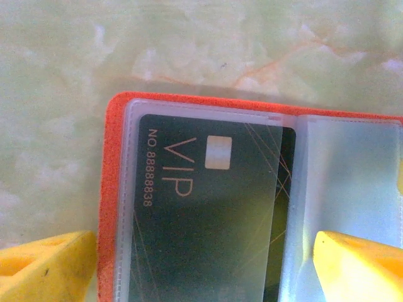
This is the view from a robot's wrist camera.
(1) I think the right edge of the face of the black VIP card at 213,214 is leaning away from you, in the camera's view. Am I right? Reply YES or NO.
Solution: YES
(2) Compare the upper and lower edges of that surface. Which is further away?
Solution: Lower
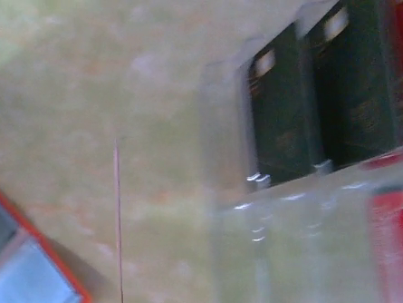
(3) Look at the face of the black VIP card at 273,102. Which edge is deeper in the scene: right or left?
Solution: Left
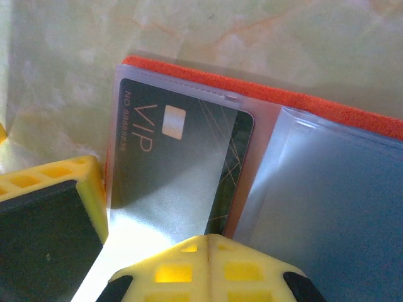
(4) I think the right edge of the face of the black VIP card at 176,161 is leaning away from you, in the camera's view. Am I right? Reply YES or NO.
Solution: NO
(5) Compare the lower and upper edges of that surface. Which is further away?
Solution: Lower
